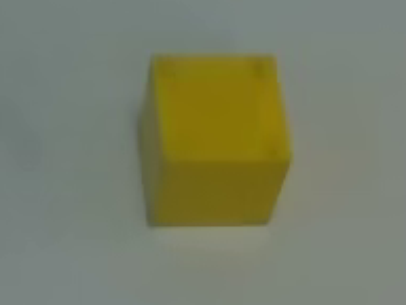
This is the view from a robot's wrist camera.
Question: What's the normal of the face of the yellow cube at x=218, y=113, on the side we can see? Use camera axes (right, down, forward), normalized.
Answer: x=0.09, y=-0.53, z=-0.84

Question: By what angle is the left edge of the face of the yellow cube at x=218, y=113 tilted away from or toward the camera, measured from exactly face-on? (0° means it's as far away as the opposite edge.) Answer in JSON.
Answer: {"direction": "toward", "degrees": 7}

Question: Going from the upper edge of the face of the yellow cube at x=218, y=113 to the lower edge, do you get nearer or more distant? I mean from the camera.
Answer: Nearer.

